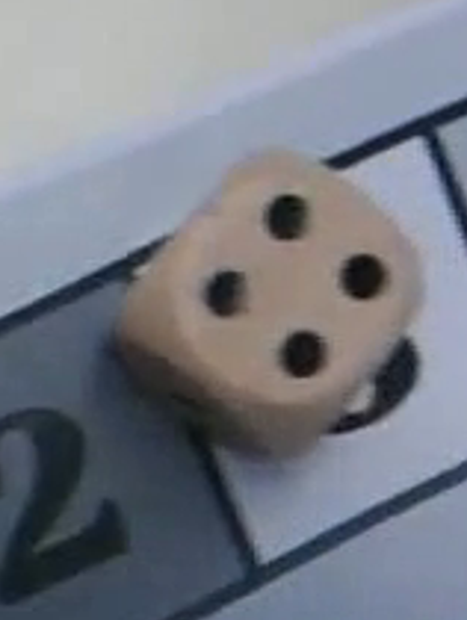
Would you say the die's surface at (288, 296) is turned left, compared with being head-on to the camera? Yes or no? no
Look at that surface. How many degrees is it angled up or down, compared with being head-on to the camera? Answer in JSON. {"direction": "up", "degrees": 12}
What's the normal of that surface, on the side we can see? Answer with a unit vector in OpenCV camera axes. [0.13, -0.20, -0.97]
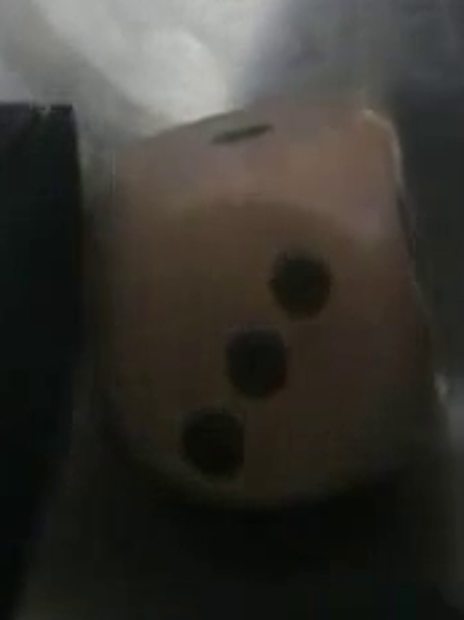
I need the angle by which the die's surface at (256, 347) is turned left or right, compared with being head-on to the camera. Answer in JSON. {"direction": "left", "degrees": 4}
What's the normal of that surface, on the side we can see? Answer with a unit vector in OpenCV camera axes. [-0.08, 0.30, -0.95]
